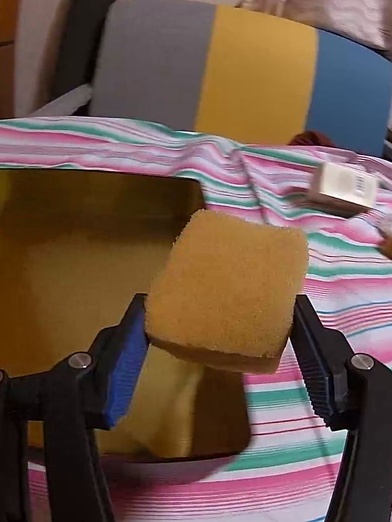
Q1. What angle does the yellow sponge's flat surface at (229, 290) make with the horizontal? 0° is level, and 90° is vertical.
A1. 19 degrees

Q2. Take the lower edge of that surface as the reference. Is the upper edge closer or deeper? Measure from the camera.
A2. deeper

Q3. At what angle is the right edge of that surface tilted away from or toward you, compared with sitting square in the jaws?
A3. 3 degrees toward me

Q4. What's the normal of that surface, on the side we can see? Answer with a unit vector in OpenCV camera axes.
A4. (-0.09, -0.54, -0.84)

